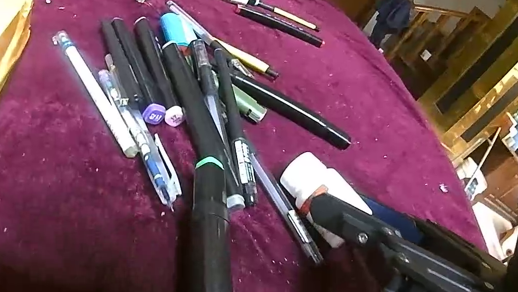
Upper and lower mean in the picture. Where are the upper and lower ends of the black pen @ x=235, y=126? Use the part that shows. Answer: x=216, y=48 and x=251, y=205
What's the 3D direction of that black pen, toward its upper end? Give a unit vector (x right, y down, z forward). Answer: (-0.19, -0.78, 0.60)
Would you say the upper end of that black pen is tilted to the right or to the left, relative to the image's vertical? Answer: left
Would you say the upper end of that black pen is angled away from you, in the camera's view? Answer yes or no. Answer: yes
